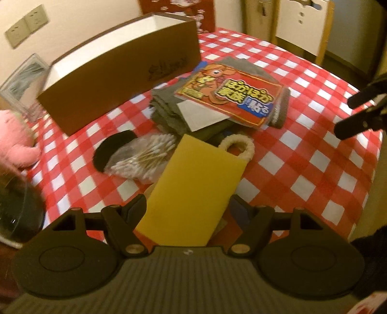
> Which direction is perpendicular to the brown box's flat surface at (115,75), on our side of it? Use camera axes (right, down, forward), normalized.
(0.51, 0.69, -0.51)
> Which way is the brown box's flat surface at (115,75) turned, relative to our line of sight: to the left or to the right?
right
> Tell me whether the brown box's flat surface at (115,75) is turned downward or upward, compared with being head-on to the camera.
down
